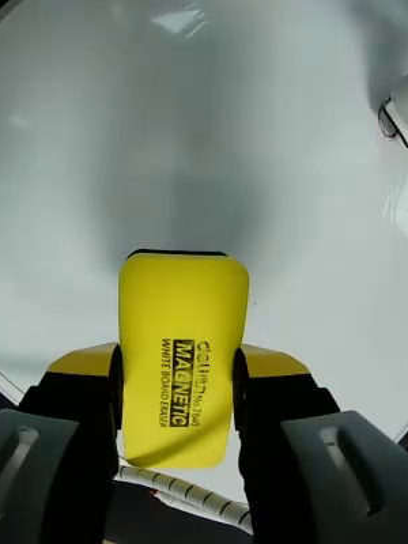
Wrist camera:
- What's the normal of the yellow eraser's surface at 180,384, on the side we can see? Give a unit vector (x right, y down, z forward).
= [0.12, 0.15, -0.98]
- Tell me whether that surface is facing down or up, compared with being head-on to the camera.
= down
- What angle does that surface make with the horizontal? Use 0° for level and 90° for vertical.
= 1 degree
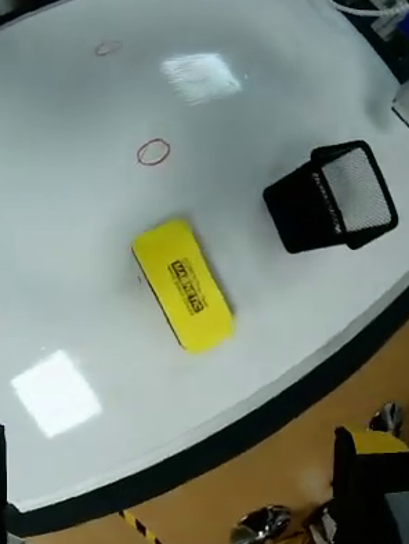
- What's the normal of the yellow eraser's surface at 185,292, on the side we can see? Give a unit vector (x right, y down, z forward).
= [0.24, -0.05, -0.97]
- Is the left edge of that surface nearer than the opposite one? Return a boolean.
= true
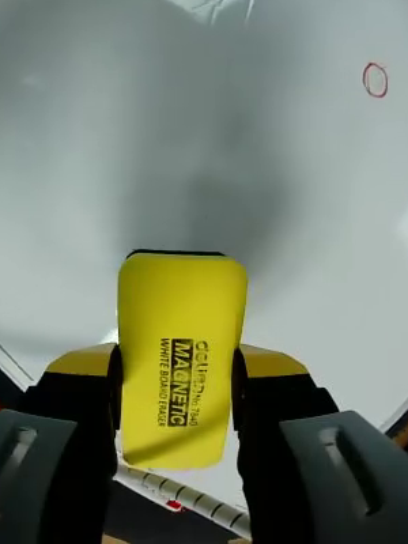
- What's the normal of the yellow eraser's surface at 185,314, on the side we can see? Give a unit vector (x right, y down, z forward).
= [0.18, 0.01, -0.98]
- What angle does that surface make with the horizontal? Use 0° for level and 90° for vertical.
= 12 degrees
